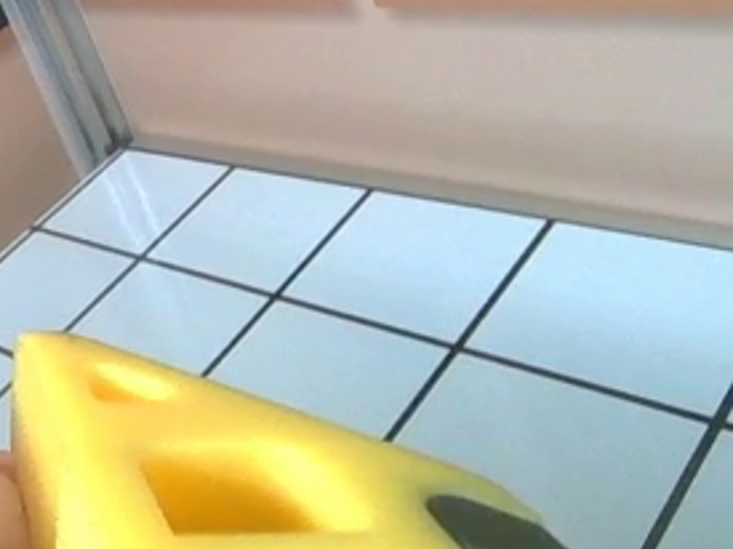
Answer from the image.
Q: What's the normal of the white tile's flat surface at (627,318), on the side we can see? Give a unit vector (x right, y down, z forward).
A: (-0.24, -0.76, -0.61)
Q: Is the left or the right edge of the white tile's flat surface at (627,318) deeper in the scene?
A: Left
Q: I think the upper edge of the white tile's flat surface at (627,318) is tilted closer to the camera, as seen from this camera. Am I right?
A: No
